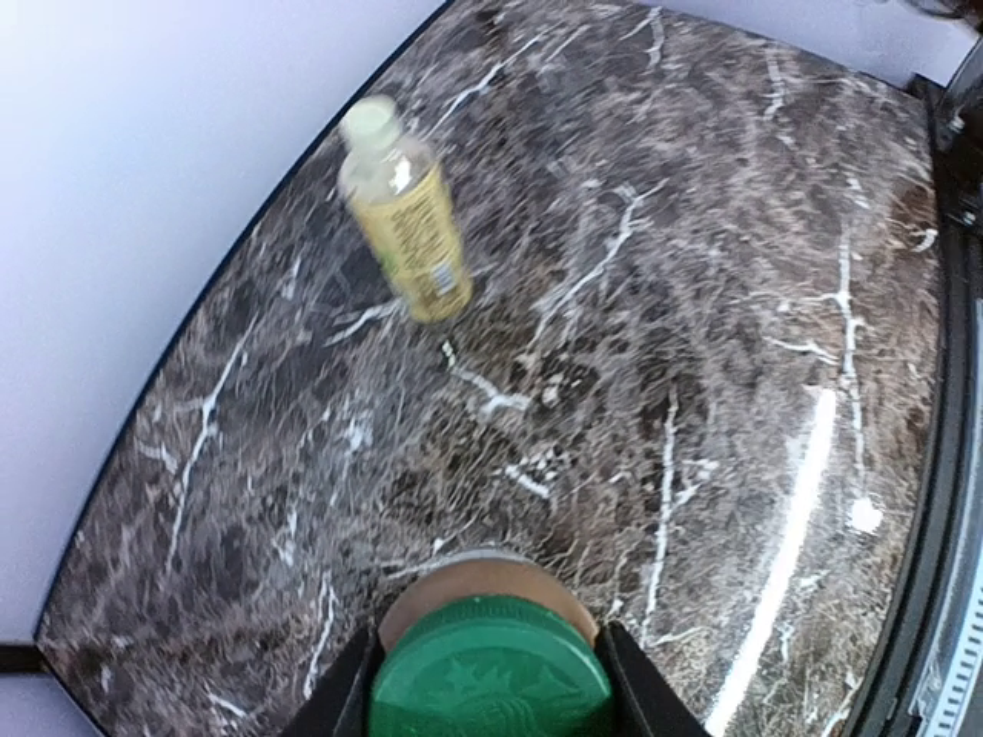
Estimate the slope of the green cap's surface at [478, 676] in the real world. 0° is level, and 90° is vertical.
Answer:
17 degrees
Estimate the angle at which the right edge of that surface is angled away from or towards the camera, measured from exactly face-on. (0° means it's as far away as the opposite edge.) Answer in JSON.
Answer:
{"direction": "towards", "degrees": 2}
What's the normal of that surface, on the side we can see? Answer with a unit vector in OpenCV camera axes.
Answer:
x=-0.01, y=-0.12, z=-0.99
